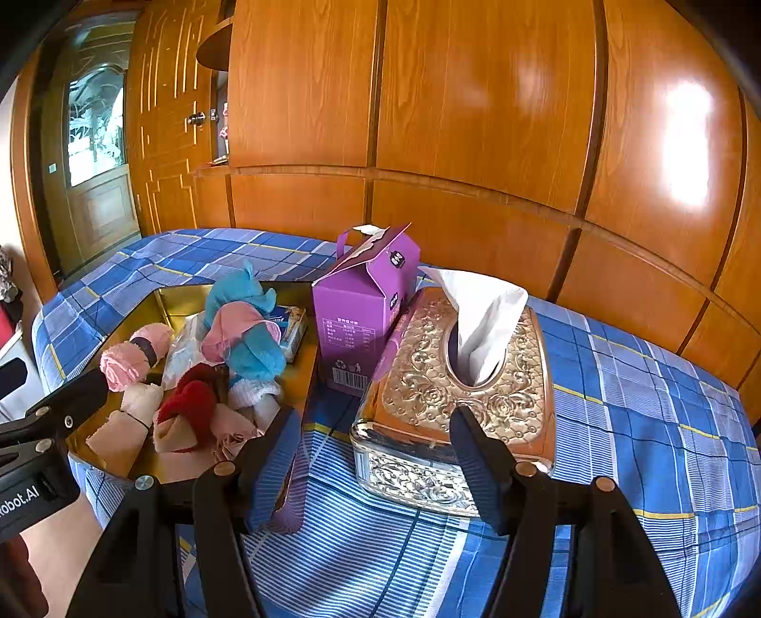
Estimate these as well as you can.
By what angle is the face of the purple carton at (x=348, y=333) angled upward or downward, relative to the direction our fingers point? downward by 22 degrees
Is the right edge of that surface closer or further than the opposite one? closer
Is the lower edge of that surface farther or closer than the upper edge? farther
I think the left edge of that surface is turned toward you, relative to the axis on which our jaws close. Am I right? no
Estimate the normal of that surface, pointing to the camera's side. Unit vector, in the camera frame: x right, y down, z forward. x=-0.28, y=0.51, z=-0.81
